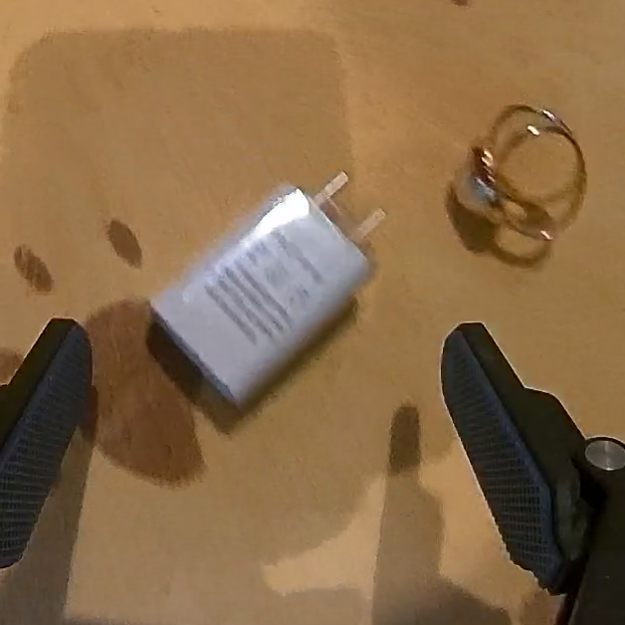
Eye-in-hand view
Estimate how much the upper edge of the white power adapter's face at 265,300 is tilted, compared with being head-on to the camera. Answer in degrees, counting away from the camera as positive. 10
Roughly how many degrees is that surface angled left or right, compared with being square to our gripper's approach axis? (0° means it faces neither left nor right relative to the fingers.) 7 degrees right
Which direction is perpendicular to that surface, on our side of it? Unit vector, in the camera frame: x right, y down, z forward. [0.19, -0.16, -0.97]
